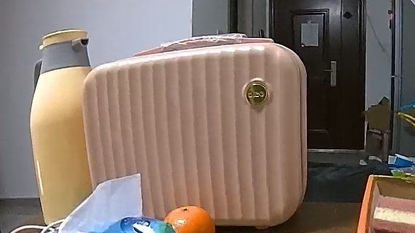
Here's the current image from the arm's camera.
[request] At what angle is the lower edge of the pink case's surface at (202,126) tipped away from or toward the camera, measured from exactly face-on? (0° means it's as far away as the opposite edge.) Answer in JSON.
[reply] {"direction": "away", "degrees": 8}
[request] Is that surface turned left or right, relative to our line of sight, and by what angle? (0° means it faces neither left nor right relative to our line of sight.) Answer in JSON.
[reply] {"direction": "left", "degrees": 20}
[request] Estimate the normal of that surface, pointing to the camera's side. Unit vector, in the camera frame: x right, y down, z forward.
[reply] x=-0.33, y=0.10, z=-0.94
